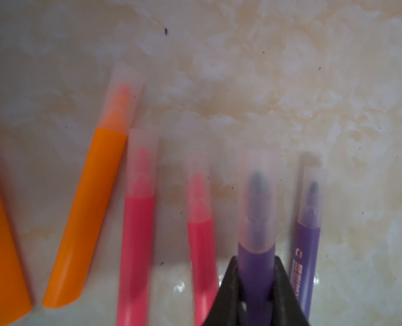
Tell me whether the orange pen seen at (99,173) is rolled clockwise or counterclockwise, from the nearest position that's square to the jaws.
Clockwise

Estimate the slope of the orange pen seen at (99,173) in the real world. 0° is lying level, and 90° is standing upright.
4°

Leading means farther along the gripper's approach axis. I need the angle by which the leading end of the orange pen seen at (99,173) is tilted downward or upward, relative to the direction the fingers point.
Upward by 58°

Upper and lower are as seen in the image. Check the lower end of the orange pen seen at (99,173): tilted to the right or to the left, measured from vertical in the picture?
To the left

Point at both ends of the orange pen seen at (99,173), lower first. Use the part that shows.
(58,307) and (131,67)

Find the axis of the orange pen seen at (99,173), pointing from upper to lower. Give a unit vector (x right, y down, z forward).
[-0.26, 0.97, -0.01]

